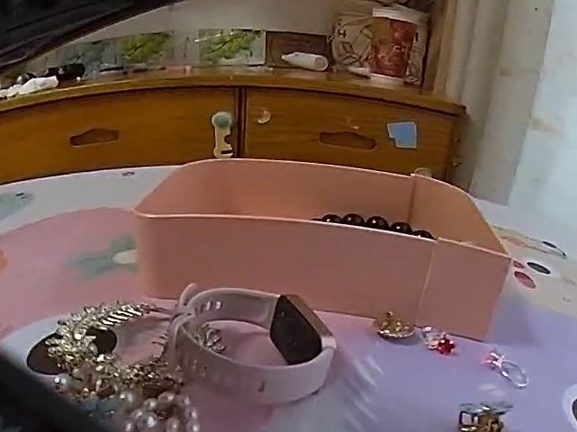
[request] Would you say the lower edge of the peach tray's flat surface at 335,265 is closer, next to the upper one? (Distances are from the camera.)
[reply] No
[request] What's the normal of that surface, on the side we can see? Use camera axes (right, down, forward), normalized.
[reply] [-0.10, 0.31, -0.94]
